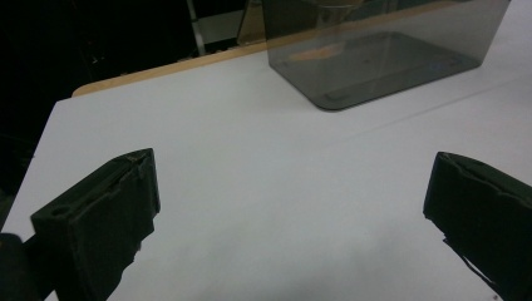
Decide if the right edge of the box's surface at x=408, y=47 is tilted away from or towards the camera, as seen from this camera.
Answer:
away
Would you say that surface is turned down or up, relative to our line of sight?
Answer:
down
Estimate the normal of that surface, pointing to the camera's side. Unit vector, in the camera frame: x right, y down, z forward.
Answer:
[0.36, 0.56, -0.74]
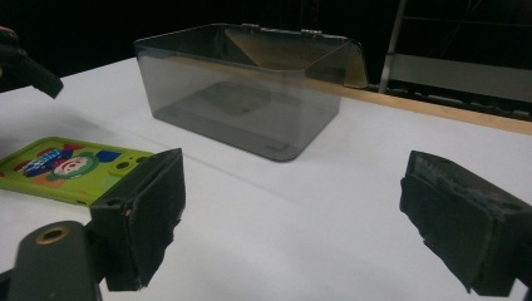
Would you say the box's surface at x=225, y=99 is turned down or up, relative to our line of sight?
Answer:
down
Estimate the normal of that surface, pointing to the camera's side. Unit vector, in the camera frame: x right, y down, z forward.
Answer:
[-0.53, 0.47, -0.71]
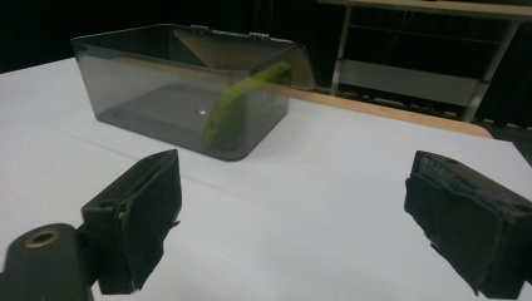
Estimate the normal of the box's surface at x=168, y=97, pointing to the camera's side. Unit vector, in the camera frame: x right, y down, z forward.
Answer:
[-0.40, 0.47, -0.78]
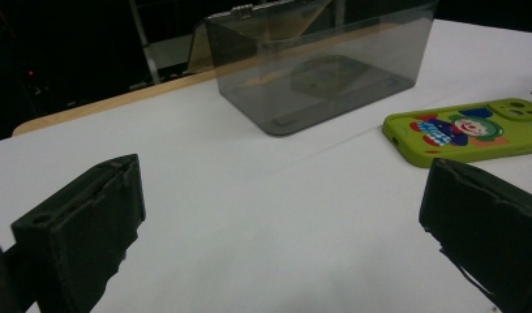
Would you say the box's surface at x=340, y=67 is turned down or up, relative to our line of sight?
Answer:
down
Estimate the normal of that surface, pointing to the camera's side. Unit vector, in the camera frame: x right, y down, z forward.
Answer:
[0.49, 0.49, -0.72]
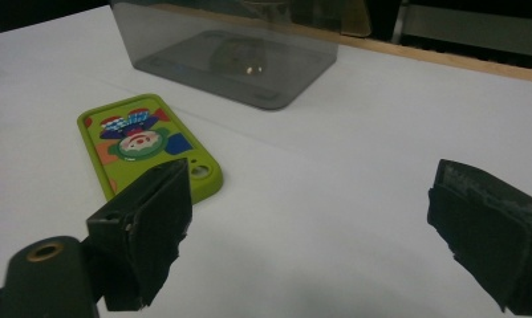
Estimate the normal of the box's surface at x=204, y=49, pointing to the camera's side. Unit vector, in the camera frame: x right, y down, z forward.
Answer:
[-0.54, 0.57, -0.62]
